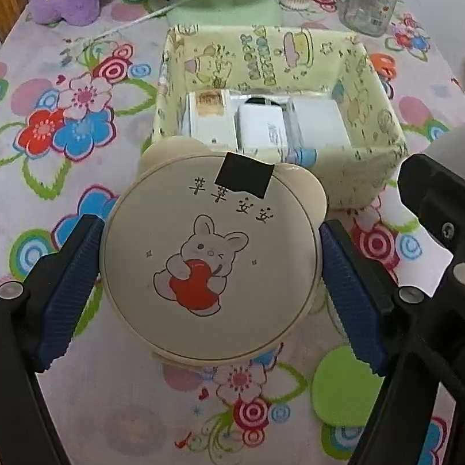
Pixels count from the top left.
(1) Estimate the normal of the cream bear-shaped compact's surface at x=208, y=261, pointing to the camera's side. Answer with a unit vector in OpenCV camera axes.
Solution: (0.07, -0.19, -0.98)
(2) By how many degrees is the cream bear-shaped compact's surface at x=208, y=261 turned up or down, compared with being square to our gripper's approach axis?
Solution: up by 43 degrees
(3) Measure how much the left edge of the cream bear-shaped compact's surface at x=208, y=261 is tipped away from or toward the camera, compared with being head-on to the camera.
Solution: toward the camera by 1 degree
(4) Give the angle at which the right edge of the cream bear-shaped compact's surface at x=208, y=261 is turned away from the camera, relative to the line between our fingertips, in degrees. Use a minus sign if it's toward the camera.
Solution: 0
